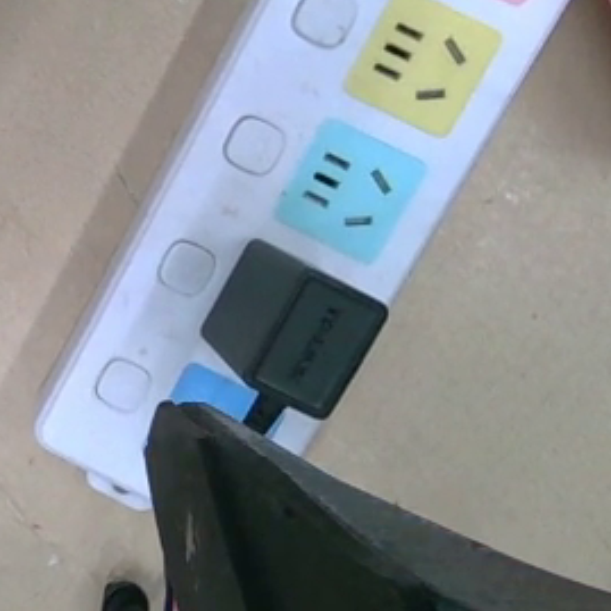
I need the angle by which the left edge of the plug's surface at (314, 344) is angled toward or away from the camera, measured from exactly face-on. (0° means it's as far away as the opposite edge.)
toward by 18 deg

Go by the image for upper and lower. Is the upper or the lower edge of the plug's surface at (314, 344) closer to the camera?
upper

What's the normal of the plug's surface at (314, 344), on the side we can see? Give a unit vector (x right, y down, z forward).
x=0.29, y=0.18, z=-0.94

